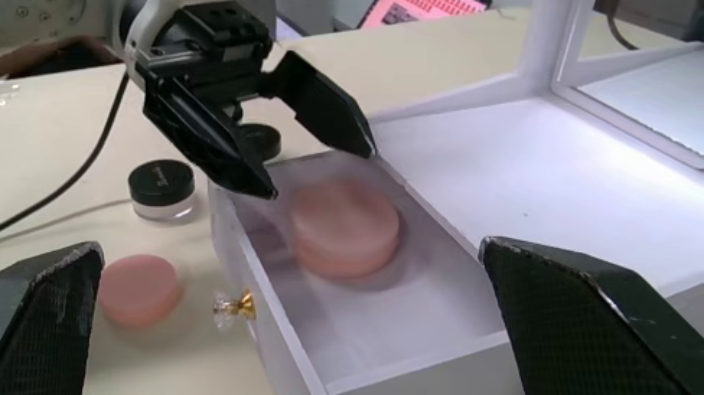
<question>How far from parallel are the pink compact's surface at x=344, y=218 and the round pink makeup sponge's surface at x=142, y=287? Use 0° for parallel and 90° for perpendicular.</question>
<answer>7°</answer>
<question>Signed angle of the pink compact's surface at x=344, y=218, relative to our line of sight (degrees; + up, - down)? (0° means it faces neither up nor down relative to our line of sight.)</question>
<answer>45</answer>
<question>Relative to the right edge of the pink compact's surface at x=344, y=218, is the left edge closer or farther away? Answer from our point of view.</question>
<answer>Closer</answer>
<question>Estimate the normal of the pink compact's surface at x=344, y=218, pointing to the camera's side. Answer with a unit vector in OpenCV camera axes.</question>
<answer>x=0.15, y=-0.73, z=-0.67</answer>
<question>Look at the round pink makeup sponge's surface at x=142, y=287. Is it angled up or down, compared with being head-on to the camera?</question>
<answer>Up</answer>
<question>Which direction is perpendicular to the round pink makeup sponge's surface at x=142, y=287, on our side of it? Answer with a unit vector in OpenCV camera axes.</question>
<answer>x=0.08, y=-0.80, z=-0.59</answer>
